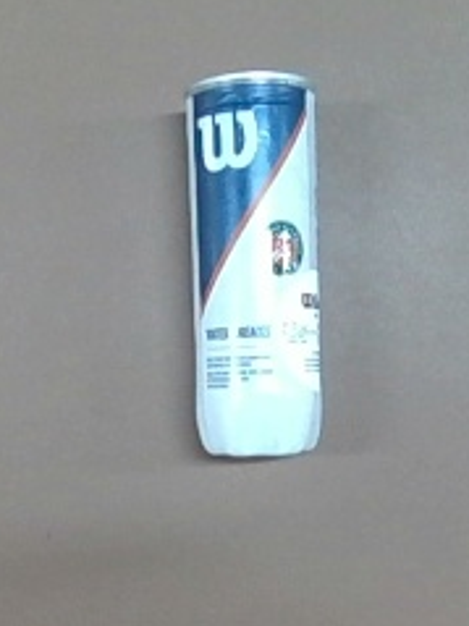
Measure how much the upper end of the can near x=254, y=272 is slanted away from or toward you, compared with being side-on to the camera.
away by 5 degrees
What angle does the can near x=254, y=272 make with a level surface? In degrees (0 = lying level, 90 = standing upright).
0 degrees
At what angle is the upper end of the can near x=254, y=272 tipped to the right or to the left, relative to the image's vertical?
left by 2 degrees
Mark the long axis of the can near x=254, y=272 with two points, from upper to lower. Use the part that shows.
x=248, y=71 and x=259, y=457
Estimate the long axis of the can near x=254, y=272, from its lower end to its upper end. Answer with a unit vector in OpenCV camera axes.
(-0.03, -1.00, 0.04)
